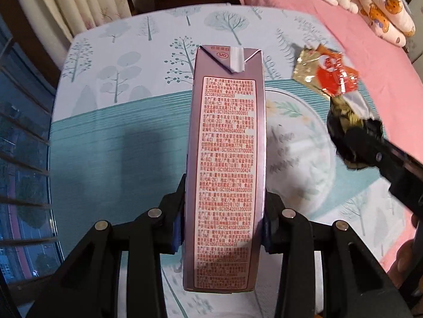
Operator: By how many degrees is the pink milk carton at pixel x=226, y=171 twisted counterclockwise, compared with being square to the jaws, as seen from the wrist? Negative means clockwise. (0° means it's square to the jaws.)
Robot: -2
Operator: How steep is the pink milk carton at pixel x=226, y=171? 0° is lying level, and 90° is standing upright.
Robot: 8°
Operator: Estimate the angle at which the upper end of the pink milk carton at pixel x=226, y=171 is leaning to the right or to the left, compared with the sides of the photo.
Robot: to the right by 2°
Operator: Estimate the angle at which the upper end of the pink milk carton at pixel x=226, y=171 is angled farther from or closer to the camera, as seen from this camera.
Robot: farther from the camera by 3°
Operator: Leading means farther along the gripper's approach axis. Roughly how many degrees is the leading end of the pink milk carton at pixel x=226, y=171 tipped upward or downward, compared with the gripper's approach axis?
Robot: upward by 61°
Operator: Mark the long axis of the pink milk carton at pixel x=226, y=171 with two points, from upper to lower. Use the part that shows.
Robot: x=230, y=45 and x=220, y=294
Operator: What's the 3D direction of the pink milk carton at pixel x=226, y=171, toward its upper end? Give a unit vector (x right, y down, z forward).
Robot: x=0.05, y=-0.99, z=0.09
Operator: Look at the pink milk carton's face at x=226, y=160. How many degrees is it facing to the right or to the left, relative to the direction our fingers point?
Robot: to the right by 3°
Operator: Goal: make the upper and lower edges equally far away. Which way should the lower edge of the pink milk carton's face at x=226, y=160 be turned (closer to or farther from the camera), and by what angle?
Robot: turn it farther from the camera by 4°
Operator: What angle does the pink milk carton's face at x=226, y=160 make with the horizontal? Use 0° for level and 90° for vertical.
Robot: 9°
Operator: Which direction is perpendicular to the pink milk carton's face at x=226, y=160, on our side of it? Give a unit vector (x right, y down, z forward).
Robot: x=0.02, y=-0.08, z=-1.00
